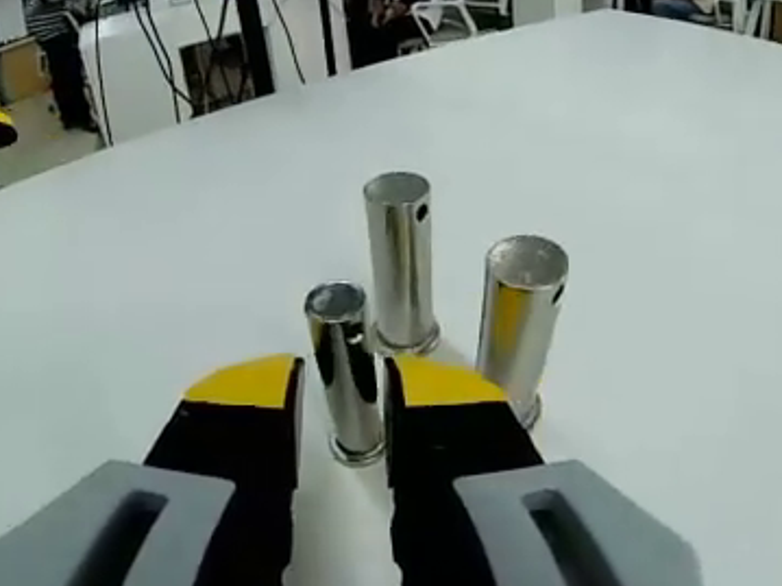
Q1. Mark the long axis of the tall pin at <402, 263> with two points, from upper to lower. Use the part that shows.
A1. <394, 172> and <408, 353>

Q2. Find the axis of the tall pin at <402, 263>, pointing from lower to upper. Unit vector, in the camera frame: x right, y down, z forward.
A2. [-0.07, -0.75, -0.66]

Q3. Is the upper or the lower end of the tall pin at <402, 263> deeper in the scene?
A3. Lower.

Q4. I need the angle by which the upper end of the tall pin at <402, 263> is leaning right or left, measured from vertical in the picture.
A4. Left by 4°.

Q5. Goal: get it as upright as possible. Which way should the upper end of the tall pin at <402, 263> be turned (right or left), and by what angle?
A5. Turn it right by 2°.

